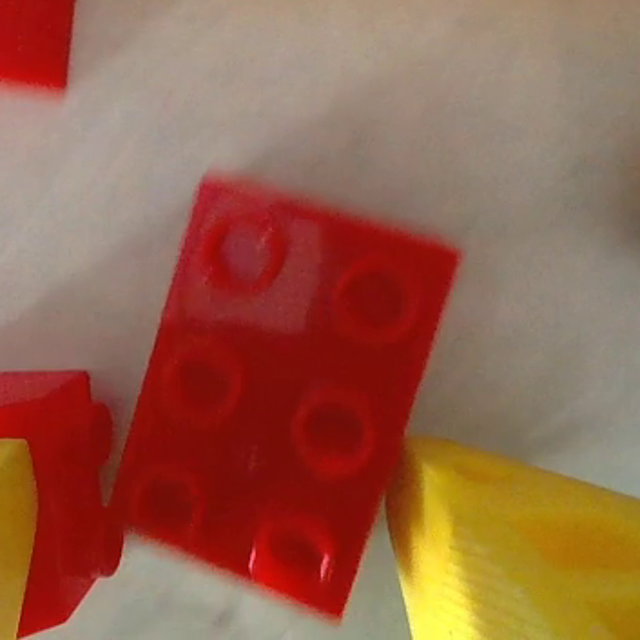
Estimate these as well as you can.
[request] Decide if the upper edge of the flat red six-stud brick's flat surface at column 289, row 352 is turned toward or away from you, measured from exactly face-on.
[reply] Toward me
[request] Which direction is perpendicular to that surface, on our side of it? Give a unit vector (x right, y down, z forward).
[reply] (-0.01, 0.17, -0.98)
